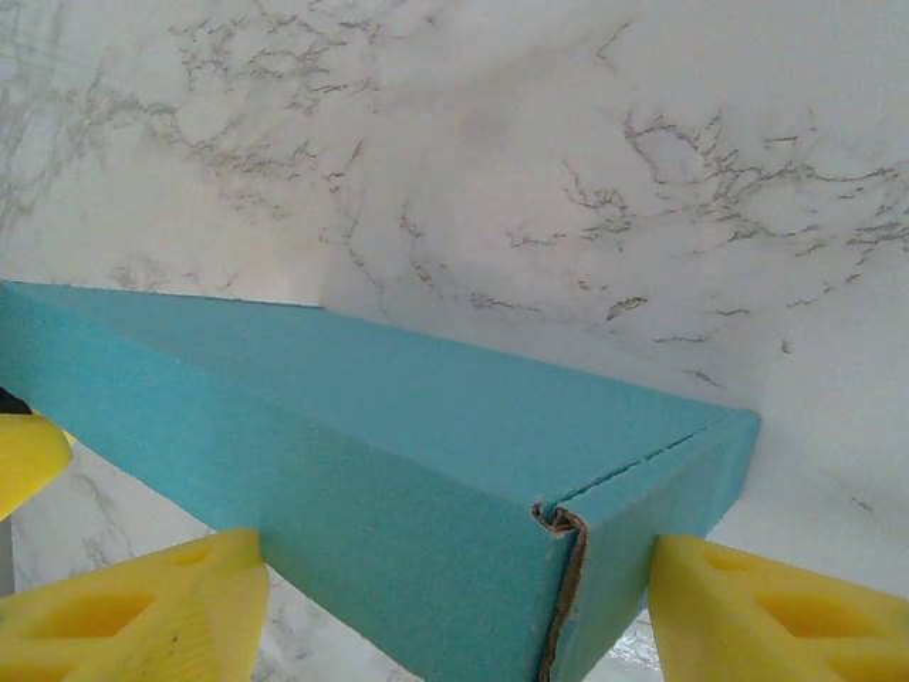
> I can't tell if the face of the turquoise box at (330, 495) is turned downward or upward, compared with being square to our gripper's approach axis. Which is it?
up
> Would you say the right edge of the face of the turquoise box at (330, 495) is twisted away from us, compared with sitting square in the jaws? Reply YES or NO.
NO
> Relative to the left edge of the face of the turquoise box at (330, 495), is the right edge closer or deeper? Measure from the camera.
closer
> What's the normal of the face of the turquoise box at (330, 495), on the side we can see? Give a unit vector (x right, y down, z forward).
(-0.58, -0.01, -0.82)
